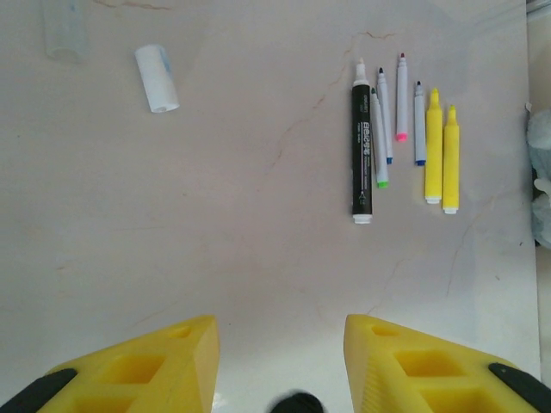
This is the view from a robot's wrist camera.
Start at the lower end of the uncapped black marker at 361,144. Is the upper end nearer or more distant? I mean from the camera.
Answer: more distant
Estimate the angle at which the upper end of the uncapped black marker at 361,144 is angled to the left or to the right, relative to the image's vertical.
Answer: left by 1 deg
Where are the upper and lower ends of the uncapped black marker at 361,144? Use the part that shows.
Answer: 360,58 and 362,224
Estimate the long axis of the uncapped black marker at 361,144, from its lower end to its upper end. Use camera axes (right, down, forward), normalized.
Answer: (0.01, -1.00, 0.07)
